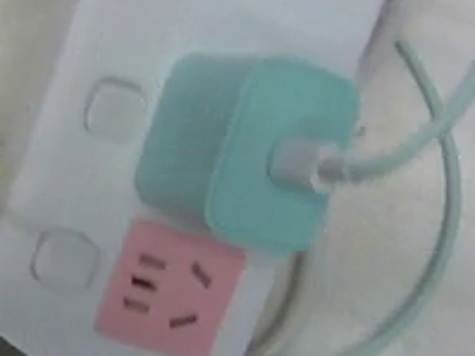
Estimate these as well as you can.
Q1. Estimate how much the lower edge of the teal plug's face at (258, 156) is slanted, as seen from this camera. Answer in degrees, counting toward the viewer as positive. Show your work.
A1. Normal (right, down, forward): (0.44, 0.18, -0.88)
Result: -10

